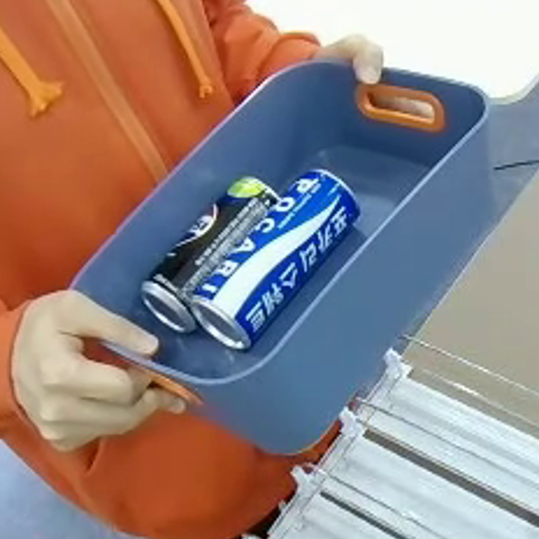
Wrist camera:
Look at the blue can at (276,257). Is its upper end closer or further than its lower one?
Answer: Further
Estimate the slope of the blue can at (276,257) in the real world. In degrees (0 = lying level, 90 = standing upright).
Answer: 0°
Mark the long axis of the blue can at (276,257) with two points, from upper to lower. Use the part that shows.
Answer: (343,182) and (211,335)
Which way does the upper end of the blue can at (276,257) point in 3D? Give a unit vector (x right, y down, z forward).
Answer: x=0.59, y=-0.70, z=0.39
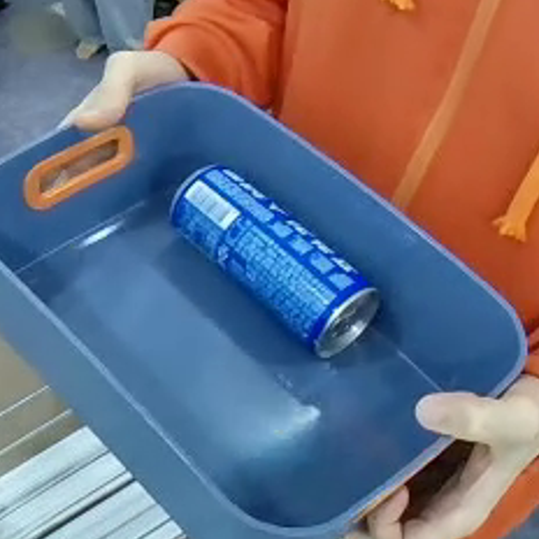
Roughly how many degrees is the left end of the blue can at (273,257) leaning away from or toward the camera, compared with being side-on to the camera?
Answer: 27° away
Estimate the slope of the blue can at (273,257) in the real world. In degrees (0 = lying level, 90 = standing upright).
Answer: 2°
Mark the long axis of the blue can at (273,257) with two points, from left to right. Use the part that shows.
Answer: (181,186) and (363,332)
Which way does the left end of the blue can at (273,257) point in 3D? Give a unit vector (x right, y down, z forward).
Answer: x=-0.70, y=-0.57, z=0.43
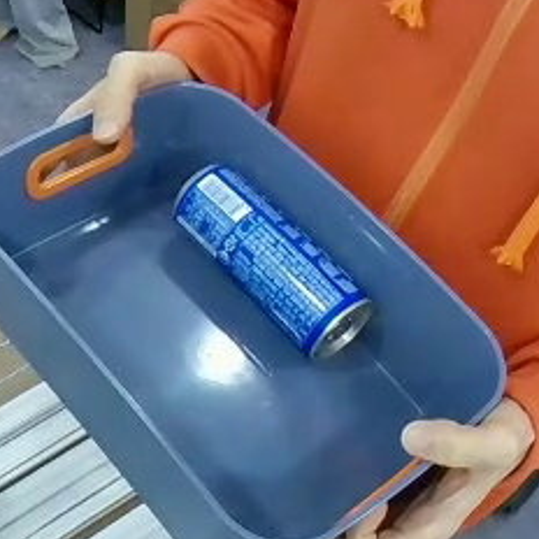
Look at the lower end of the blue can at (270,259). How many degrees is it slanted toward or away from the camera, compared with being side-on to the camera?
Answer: 19° toward
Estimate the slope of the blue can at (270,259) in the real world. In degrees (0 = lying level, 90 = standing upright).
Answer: 5°
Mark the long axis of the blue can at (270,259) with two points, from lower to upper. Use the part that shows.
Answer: (345,345) and (193,175)
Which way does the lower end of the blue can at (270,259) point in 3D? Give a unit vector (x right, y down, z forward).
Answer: x=0.62, y=0.72, z=-0.32
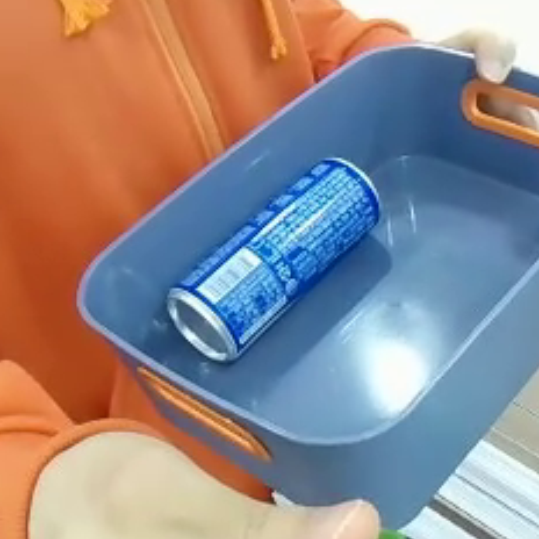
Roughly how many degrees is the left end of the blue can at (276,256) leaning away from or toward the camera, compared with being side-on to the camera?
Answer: 28° toward
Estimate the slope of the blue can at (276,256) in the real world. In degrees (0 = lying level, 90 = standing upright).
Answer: 2°
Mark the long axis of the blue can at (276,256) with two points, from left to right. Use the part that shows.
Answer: (188,339) and (366,175)
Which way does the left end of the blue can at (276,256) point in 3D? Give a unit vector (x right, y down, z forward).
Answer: x=-0.65, y=0.62, z=-0.44
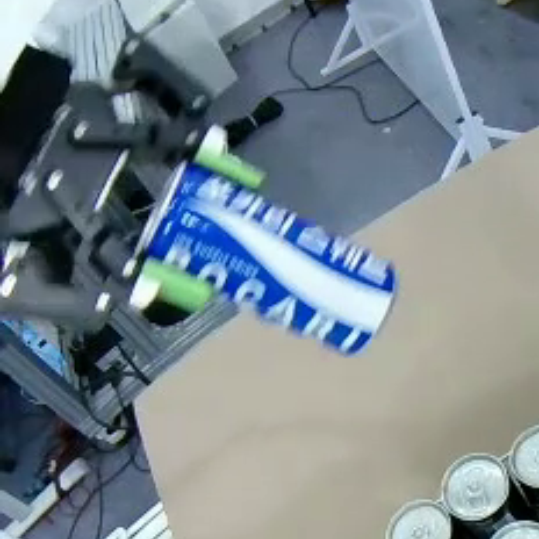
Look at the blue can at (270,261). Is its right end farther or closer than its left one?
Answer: Farther
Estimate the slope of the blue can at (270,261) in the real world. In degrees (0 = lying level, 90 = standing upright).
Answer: 58°
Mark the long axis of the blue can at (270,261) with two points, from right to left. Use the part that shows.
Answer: (382,319) and (158,204)
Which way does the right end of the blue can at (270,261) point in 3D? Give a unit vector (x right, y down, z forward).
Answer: x=0.86, y=0.44, z=0.26
